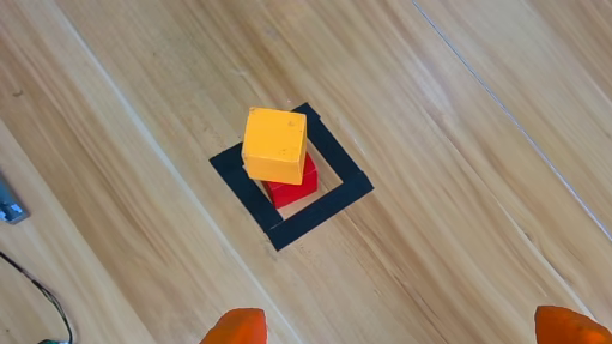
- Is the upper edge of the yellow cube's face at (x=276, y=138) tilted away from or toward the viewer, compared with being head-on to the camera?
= away
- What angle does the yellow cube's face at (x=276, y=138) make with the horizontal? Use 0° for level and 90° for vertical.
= 2°
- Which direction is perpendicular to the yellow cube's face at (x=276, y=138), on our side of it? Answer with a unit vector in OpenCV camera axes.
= x=-0.02, y=-0.41, z=-0.91
